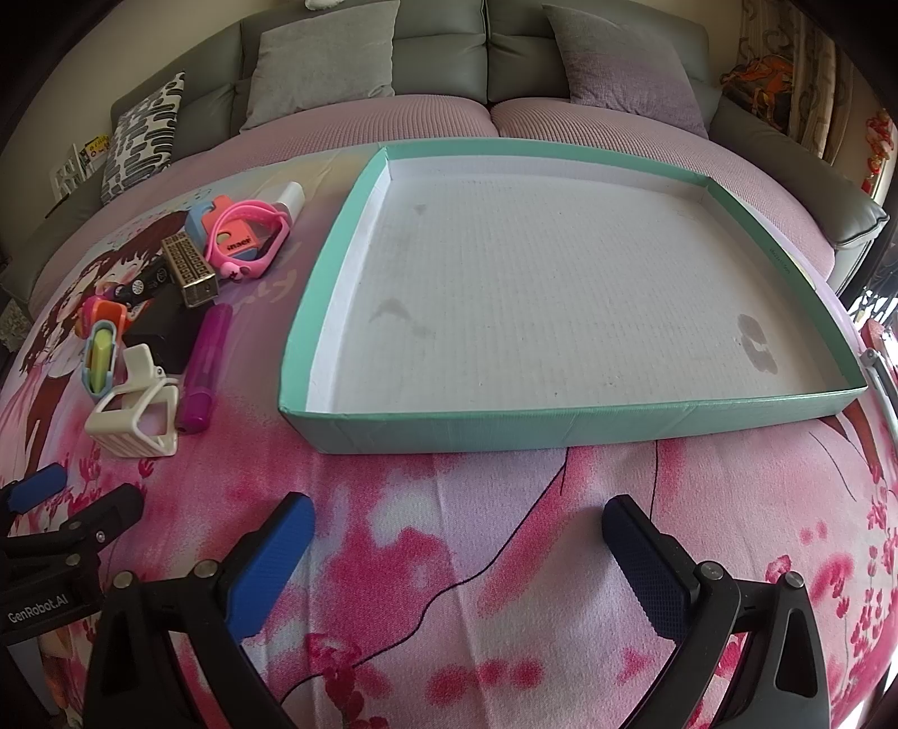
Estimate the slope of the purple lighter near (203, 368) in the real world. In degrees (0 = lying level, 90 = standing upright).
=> 0°
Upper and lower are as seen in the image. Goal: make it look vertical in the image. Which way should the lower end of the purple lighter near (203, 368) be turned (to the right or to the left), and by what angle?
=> Turn it right by 13°
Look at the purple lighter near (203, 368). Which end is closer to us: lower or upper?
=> Lower
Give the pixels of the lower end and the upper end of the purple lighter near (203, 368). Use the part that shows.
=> (191, 435) and (222, 302)
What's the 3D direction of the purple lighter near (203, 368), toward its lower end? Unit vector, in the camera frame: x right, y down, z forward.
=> (0.24, 0.76, -0.60)
